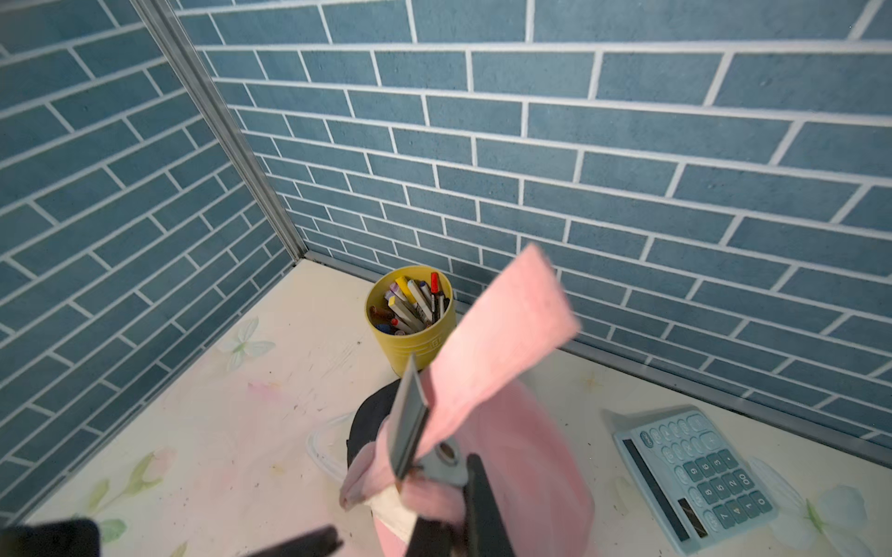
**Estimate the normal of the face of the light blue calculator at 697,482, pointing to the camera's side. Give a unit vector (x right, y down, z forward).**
[-0.01, -0.70, -0.71]

